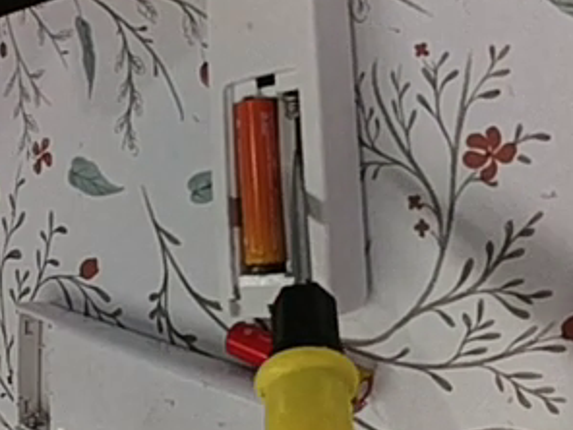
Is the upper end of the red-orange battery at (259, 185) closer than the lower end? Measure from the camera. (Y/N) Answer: N
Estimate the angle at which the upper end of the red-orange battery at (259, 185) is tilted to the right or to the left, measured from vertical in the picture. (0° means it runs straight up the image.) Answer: Left by 5°
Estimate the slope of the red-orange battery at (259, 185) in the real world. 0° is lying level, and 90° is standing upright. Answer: 0°
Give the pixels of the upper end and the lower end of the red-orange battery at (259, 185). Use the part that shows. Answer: (253, 97) and (267, 272)
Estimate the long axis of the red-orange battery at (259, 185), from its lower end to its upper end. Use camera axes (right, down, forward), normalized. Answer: (-0.09, -0.99, 0.10)
